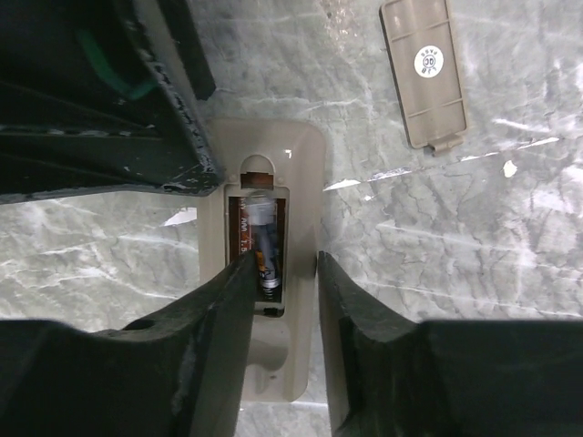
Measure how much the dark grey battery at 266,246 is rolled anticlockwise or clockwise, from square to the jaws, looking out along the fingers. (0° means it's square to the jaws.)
Anticlockwise by 5°.
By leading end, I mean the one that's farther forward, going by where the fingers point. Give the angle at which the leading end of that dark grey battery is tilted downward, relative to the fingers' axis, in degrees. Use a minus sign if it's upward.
-62
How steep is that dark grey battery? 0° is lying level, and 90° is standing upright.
2°.
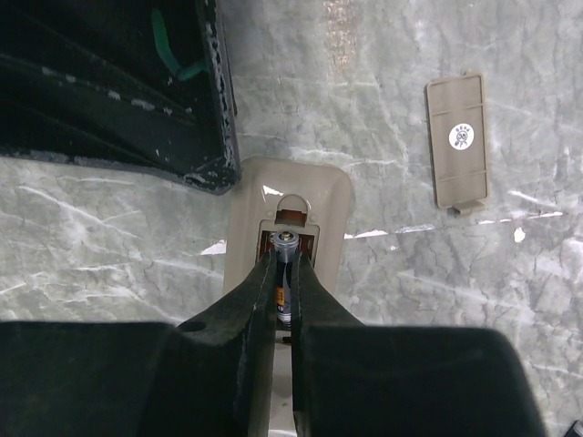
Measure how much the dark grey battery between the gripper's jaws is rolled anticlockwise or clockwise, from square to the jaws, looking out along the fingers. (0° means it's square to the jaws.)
Clockwise by 4°.
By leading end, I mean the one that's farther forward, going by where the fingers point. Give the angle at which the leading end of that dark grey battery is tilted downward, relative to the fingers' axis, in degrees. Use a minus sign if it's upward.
-61
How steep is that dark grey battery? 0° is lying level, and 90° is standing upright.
6°.
